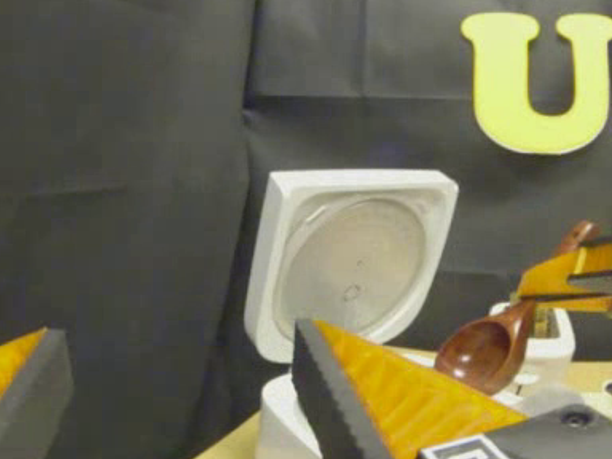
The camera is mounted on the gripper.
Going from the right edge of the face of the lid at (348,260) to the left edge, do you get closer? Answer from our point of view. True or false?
true
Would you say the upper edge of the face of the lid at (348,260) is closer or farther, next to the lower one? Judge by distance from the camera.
closer
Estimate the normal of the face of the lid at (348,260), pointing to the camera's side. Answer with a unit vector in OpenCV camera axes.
x=0.46, y=0.38, z=-0.80
